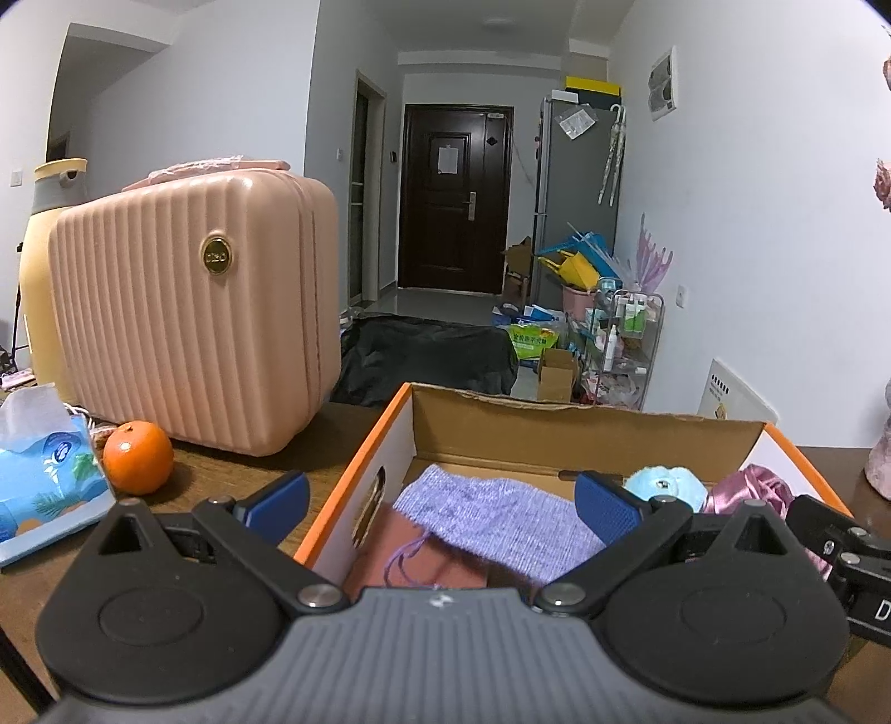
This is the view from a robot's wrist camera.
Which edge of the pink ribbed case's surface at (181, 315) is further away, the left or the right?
Left
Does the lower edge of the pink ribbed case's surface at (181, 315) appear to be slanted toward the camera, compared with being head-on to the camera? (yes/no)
No
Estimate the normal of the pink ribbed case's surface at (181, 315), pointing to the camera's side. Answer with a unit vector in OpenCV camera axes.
[-0.10, 0.35, -0.93]
